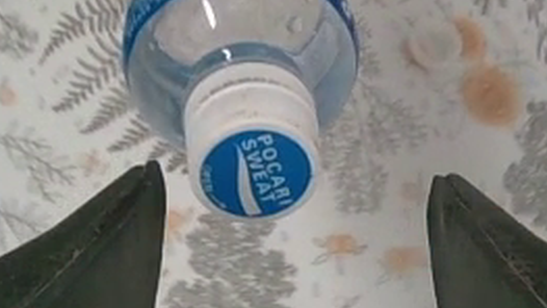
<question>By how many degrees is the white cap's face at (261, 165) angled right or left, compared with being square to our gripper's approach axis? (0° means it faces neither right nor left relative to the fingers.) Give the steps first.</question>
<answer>Normal (right, down, forward): [0.11, 0.55, -0.83]
Fingers: [0.03, -0.81, 0.58]
Result: 9° right</answer>
